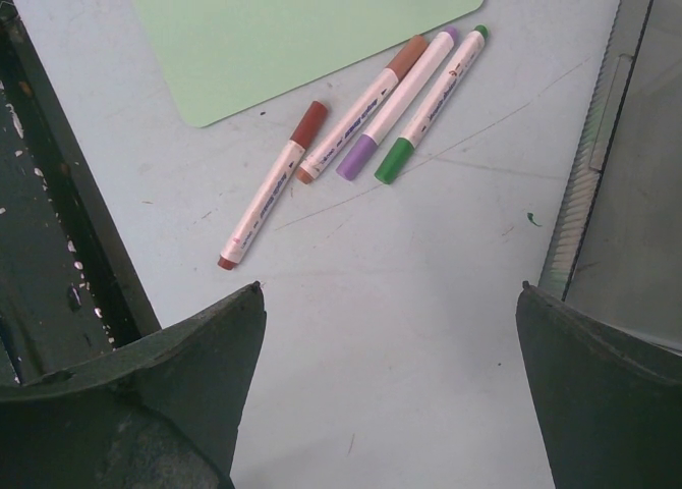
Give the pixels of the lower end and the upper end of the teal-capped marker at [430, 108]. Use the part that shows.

[380, 181] and [485, 27]

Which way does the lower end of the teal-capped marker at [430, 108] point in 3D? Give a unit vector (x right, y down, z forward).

[-0.56, 0.83, 0.04]

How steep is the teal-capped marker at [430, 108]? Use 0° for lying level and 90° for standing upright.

1 degree

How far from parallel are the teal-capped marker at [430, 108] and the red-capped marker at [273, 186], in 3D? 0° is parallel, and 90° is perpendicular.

4 degrees

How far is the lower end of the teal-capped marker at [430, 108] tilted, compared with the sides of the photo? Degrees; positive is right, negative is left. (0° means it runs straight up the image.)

-34

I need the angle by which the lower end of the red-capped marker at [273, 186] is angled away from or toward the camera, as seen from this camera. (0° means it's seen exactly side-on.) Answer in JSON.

{"direction": "toward", "degrees": 2}

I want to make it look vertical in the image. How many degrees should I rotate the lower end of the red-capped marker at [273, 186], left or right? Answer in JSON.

{"turn": "right", "degrees": 31}

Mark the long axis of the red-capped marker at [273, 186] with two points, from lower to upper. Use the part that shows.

[223, 268] and [322, 104]

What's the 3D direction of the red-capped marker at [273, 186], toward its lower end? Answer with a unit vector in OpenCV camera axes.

[-0.50, 0.86, 0.00]

